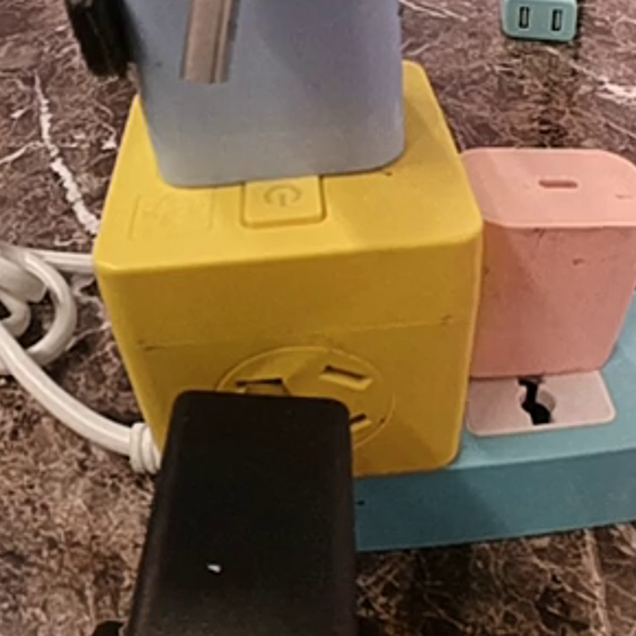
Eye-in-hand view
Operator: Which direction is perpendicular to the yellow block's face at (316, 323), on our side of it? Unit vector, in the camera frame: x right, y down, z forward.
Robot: (0.06, 0.65, -0.75)
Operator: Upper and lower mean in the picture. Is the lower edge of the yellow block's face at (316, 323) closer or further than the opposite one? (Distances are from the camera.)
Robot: further
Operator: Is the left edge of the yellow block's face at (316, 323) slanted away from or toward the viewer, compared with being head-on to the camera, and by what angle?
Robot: toward the viewer by 4°
